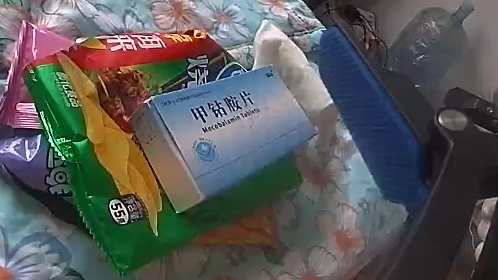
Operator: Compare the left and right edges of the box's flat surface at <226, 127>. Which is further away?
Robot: right
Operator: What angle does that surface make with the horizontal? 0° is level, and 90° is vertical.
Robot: 2 degrees
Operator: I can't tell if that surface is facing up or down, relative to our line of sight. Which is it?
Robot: up
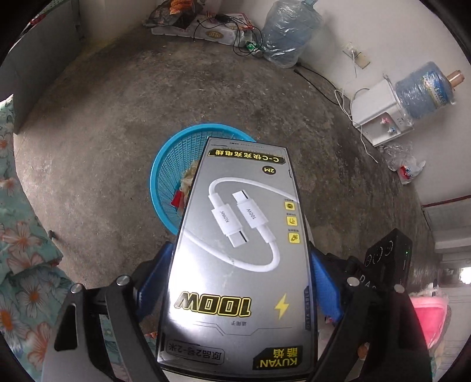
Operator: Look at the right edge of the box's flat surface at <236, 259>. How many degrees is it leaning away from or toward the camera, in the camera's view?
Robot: away by 5 degrees
